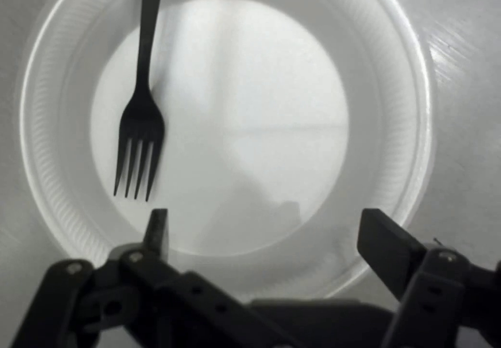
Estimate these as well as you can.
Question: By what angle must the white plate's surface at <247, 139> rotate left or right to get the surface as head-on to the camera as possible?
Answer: turn it left by 1°

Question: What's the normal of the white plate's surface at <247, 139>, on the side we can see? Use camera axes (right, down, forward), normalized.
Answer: x=0.03, y=0.12, z=-0.99

